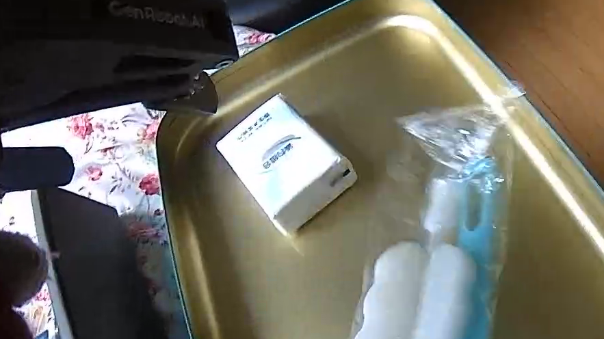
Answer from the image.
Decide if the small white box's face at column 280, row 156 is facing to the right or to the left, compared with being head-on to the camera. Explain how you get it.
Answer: Normal (right, down, forward): (-0.38, -0.50, -0.78)
Result: left
